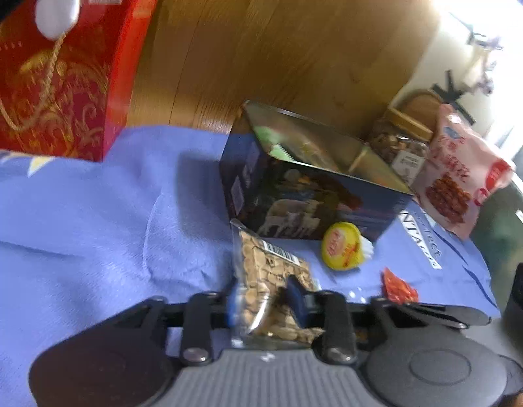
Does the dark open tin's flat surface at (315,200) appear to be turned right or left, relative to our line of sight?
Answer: Right
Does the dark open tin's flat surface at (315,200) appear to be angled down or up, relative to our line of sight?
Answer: Down
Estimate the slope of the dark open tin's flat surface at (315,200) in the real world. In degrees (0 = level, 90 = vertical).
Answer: 86 degrees
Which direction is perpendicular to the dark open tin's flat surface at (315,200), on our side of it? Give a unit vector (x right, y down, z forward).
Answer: x=0.22, y=0.65, z=-0.73
